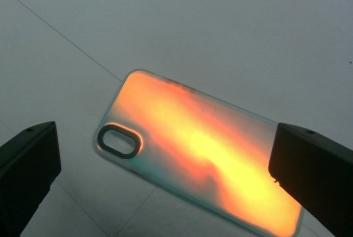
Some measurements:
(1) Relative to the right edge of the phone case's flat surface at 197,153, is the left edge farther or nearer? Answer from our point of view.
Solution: nearer
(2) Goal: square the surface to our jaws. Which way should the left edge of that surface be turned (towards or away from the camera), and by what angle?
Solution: turn it 4 degrees towards the camera
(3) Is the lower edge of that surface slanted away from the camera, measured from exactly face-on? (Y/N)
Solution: N
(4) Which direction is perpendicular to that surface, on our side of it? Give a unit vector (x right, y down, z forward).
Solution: [0.07, -0.31, -0.95]
